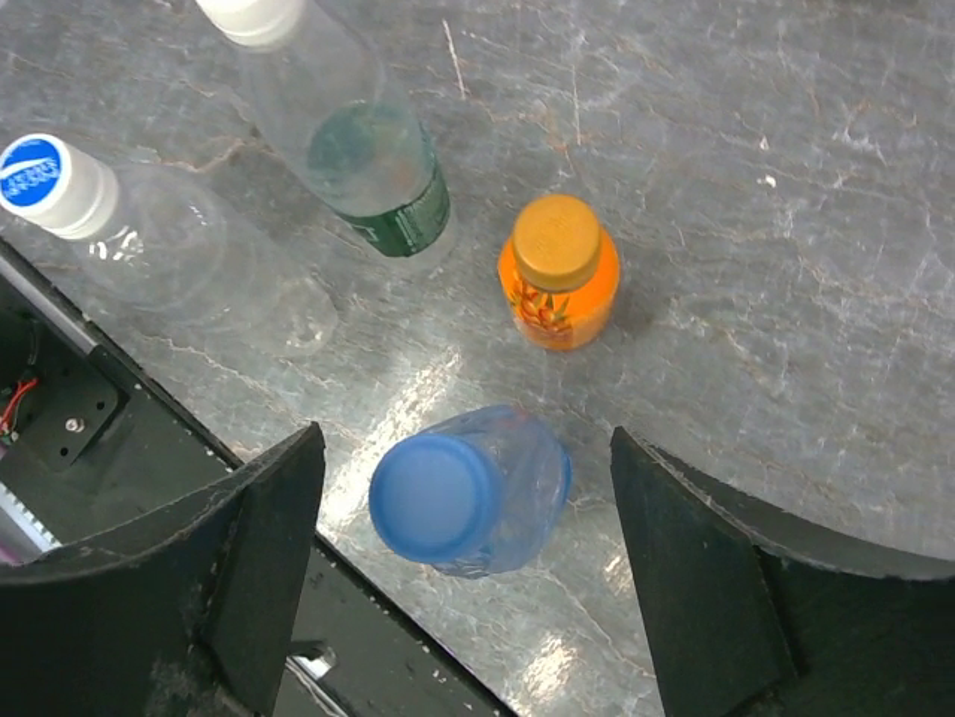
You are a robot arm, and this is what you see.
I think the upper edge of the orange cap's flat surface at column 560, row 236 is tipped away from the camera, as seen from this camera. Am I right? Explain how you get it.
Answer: Normal (right, down, forward): [-0.16, -0.18, -0.97]
Result: Yep
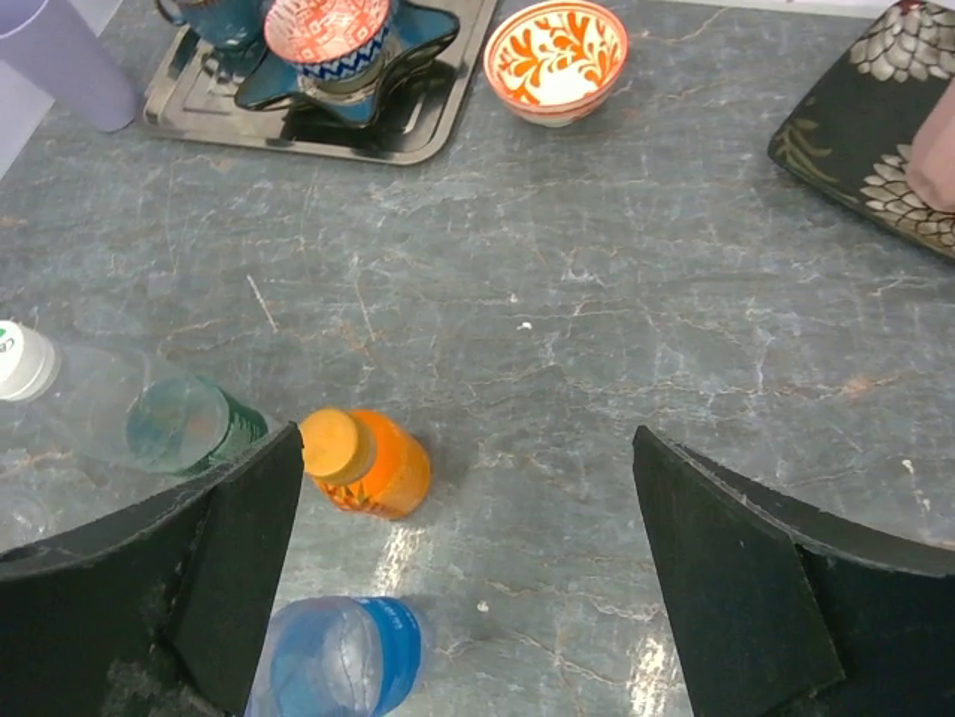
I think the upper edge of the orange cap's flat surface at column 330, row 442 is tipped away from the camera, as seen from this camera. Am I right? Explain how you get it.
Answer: Normal (right, down, forward): [-0.16, -0.34, -0.93]
Result: Yep
